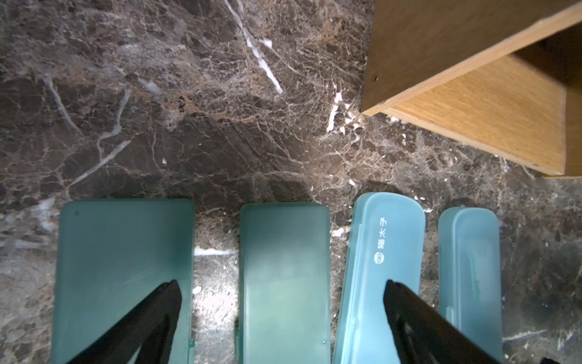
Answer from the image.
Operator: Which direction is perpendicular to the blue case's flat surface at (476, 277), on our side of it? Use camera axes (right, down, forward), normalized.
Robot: (0.29, -0.03, -0.96)
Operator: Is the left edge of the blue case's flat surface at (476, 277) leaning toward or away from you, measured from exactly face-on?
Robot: Toward.
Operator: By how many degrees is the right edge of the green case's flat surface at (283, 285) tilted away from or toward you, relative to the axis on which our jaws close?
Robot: Away by 15 degrees.
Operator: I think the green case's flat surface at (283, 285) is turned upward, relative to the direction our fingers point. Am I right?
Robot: Yes.
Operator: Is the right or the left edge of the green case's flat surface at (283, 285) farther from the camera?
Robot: Right.
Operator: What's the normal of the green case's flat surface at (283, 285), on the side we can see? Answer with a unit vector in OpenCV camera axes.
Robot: (0.29, -0.04, -0.96)
